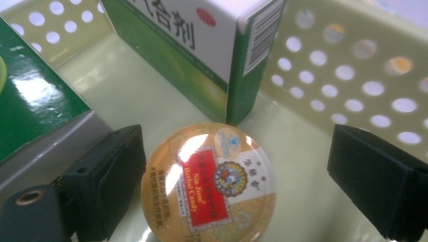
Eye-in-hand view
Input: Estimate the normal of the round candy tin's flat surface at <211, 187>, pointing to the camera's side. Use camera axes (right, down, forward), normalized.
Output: x=0.01, y=-0.42, z=-0.91
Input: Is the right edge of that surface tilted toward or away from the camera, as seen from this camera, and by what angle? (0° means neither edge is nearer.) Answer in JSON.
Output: {"direction": "none", "degrees": 0}
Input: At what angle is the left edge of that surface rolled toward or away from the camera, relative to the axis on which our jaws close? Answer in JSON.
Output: {"direction": "toward", "degrees": 1}
